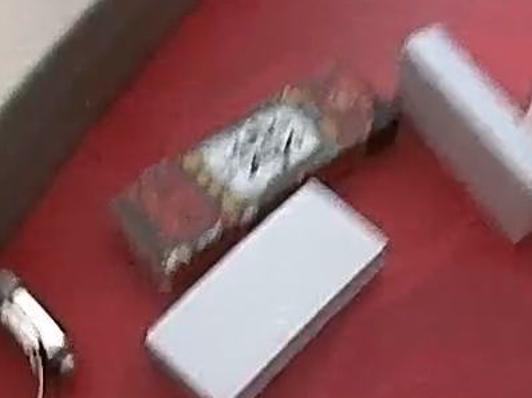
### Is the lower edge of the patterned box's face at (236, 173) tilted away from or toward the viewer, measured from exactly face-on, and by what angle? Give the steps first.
Normal (right, down, forward): x=-0.04, y=-0.51, z=-0.86
Result: Toward the viewer by 33°

